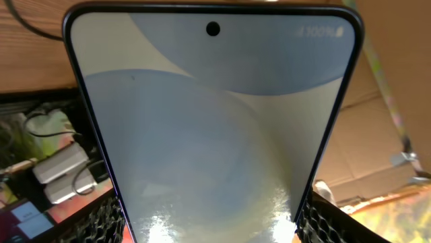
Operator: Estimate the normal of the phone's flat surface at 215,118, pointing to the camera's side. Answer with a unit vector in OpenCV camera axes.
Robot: [-0.01, 0.50, -0.87]
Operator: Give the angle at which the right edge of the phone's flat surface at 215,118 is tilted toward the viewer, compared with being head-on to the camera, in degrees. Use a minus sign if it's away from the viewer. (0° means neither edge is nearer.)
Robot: 1
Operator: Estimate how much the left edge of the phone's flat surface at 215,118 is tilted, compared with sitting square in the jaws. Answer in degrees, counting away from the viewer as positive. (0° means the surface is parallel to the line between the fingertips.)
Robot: 0
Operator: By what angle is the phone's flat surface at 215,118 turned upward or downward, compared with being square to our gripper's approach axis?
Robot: 4° down
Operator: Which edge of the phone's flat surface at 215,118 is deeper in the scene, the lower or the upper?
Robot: Lower
